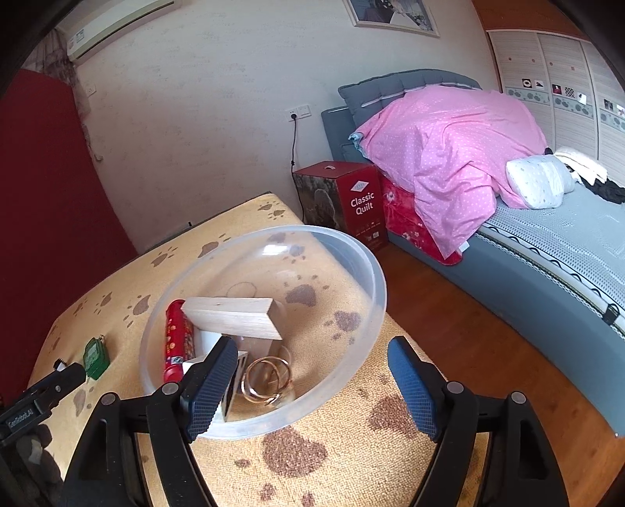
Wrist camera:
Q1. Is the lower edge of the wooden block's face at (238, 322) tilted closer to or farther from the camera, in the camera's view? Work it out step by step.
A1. Normal (right, down, forward): (-0.25, 0.57, -0.79)
Result: farther

